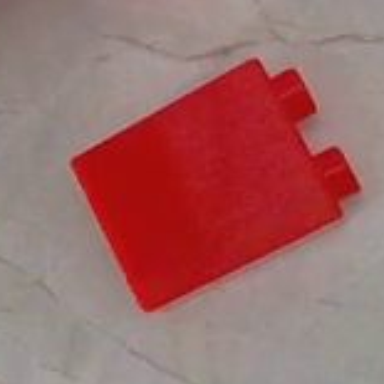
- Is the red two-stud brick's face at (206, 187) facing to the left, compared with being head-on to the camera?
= Yes.
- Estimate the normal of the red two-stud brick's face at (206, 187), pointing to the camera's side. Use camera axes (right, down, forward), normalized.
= [-0.18, -0.10, -0.98]
